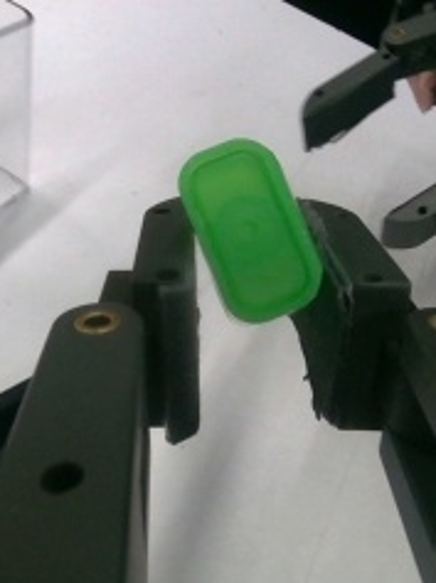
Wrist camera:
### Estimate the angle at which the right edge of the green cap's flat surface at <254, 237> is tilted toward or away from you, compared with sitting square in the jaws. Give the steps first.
Normal (right, down, forward): x=-0.02, y=0.04, z=-1.00
Line between the fingertips: x=1.00, y=0.00, z=0.02
Result: 2 deg toward me

